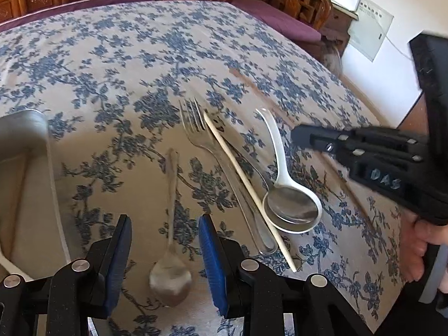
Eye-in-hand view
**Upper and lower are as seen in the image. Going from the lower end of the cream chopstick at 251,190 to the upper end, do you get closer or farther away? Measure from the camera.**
Farther away

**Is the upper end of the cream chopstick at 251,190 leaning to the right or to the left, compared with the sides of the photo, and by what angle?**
30 deg left

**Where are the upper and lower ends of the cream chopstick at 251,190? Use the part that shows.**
201,111 and 294,272

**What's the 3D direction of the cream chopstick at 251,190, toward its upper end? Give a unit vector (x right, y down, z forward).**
[-0.47, -0.79, 0.39]

